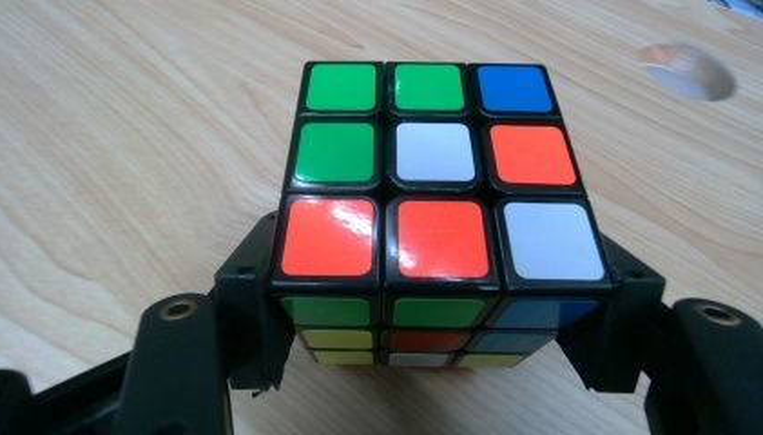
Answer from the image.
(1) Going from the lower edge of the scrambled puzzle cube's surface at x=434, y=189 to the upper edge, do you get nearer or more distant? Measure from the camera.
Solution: More distant.
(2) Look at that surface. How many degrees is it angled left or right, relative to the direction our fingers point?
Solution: 1° left.
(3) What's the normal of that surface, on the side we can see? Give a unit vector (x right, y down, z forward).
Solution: x=0.01, y=-0.47, z=-0.88
